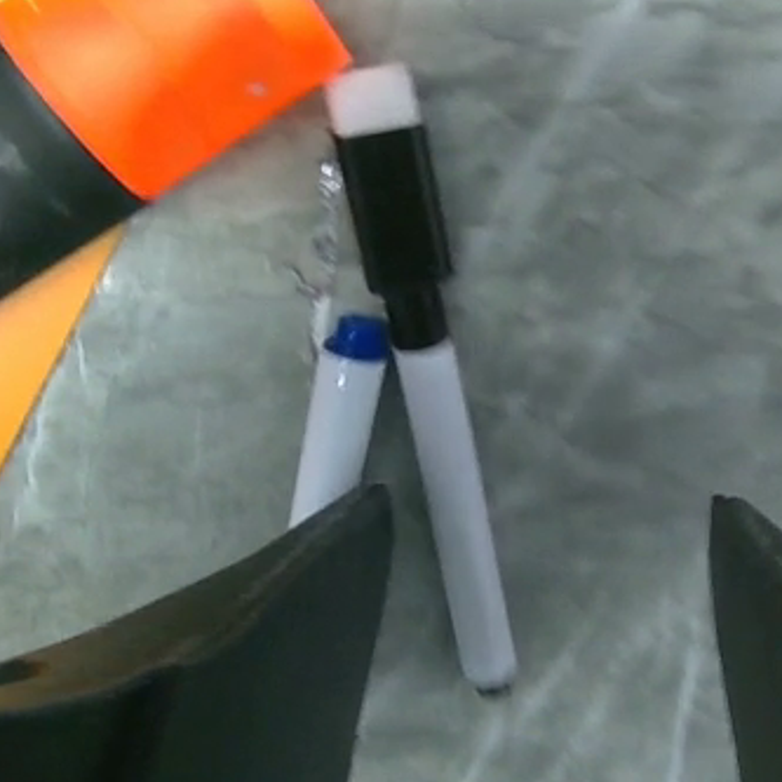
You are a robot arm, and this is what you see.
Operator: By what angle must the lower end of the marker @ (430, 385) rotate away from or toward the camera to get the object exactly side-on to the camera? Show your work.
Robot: Ends: lower (495, 692); upper (364, 67)
Axis, upper to lower (right, down, forward): x=0.20, y=0.86, z=0.48
Result: turn it toward the camera by 32°
